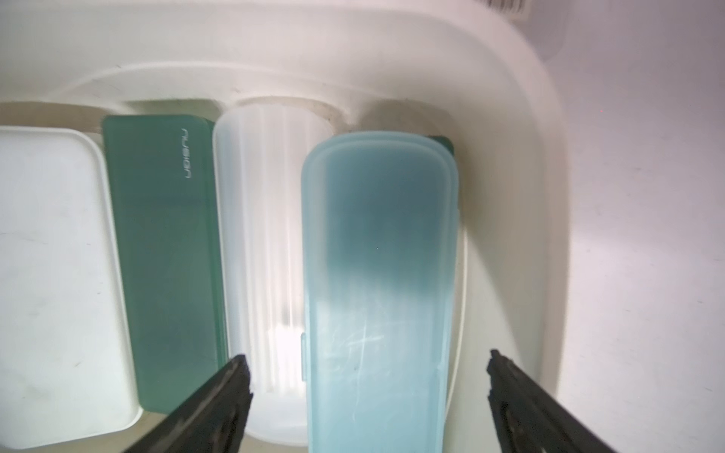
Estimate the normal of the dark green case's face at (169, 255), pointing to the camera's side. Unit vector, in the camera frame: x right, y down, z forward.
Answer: (-0.09, 0.17, -0.98)
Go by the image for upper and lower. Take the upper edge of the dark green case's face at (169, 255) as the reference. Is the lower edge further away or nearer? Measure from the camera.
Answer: Further away
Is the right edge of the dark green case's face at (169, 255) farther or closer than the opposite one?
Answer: Closer
